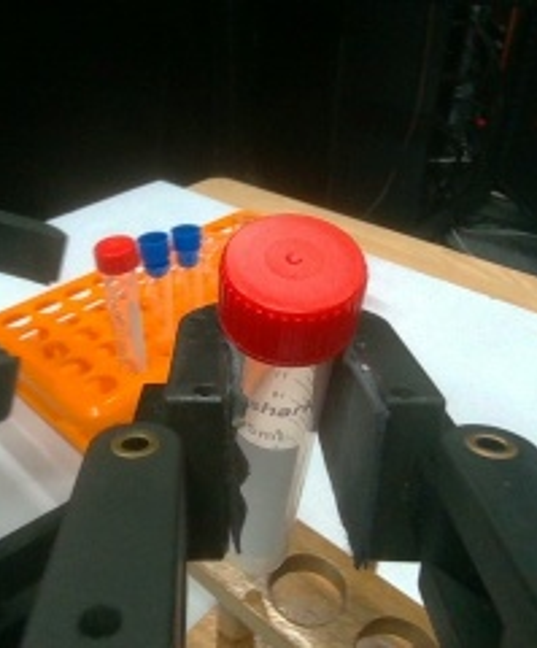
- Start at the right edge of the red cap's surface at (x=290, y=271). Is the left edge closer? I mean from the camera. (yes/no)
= Yes
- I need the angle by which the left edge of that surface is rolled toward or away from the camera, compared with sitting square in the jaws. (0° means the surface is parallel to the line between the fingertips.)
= Toward the camera by 2 degrees
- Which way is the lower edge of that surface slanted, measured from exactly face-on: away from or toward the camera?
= Toward the camera
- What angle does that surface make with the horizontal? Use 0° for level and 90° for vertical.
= 23 degrees
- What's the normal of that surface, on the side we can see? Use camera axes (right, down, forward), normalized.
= x=0.11, y=-0.56, z=-0.82
